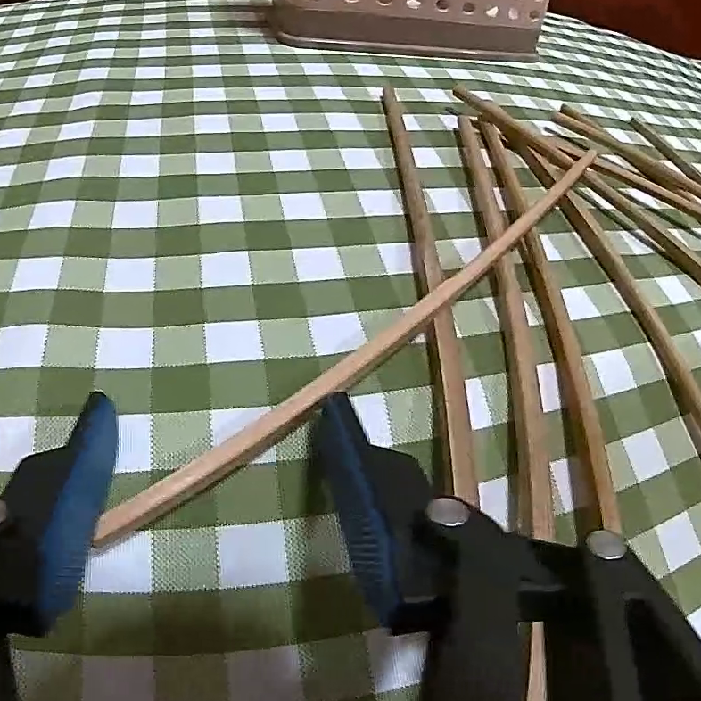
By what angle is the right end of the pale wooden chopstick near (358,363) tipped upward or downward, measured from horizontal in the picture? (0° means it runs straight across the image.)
37° up
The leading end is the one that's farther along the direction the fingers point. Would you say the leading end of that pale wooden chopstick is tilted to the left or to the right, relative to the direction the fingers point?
right
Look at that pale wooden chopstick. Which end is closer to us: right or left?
left
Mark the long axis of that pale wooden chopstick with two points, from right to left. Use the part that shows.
(599,155) and (93,542)
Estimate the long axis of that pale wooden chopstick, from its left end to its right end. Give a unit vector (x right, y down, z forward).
x=0.69, y=-0.50, z=0.52
